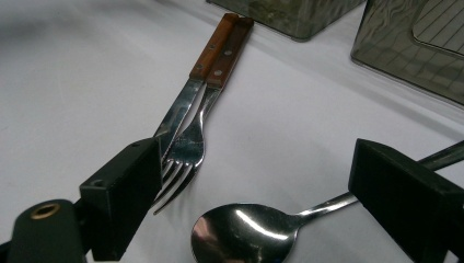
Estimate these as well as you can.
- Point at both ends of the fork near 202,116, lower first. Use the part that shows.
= 159,216 and 245,15
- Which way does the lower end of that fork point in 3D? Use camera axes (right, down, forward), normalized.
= [-0.27, 0.81, -0.52]
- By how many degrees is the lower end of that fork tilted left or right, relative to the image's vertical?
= left by 23 deg
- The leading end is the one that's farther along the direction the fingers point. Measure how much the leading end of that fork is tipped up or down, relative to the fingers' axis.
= up by 40 deg
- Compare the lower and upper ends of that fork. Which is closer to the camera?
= the lower end
